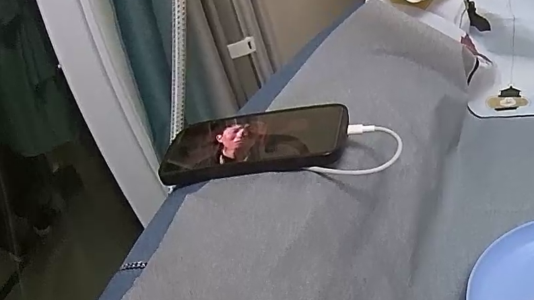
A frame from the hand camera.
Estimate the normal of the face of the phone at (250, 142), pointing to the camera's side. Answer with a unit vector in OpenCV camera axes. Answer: [-0.24, -0.81, -0.54]
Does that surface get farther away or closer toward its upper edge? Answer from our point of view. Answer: farther away
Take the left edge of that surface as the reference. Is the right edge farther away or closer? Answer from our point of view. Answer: closer
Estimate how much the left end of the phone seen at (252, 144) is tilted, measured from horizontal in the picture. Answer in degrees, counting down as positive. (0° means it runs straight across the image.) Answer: 8
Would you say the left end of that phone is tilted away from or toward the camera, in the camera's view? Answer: away from the camera
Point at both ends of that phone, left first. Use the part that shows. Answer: (156, 160) and (350, 133)
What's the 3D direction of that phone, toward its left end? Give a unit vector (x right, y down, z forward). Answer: [-0.96, 0.09, 0.27]
